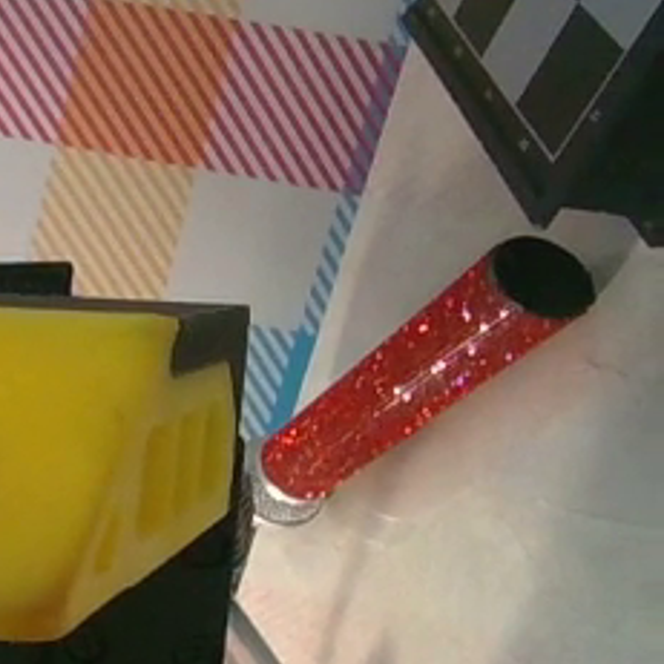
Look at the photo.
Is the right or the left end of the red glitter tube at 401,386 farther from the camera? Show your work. Ends: right 568,250; left 253,506
Axis, left to right (right, down, forward): [0.45, -0.50, -0.74]
Result: left
